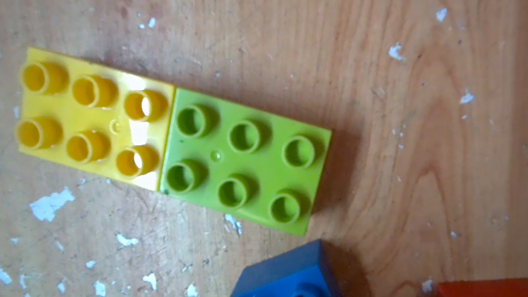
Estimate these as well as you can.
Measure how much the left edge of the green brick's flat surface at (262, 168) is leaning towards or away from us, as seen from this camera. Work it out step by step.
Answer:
Normal (right, down, forward): (-0.22, 0.09, -0.97)
Result: Away by 13 degrees.
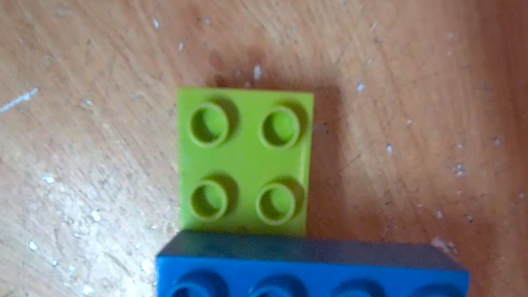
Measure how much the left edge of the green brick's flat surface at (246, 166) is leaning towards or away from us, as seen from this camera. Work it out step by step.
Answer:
Normal (right, down, forward): (-0.04, 0.04, -1.00)
Result: Away by 5 degrees.
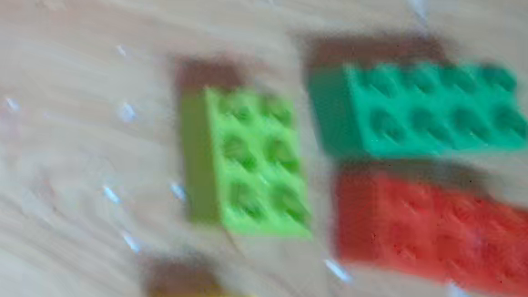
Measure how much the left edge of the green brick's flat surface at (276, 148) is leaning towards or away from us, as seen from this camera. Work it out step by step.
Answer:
Normal (right, down, forward): (0.55, -0.16, -0.82)
Result: Towards by 35 degrees.
